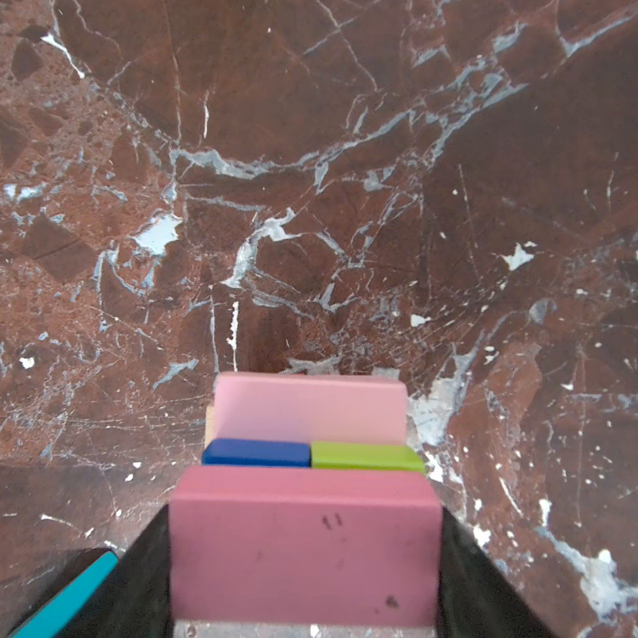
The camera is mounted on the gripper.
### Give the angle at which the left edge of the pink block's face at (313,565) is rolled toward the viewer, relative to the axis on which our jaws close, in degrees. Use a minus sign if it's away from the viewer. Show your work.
Normal (right, down, forward): (0.02, 0.09, -1.00)
Line between the fingertips: (1.00, 0.00, 0.06)
Result: -2

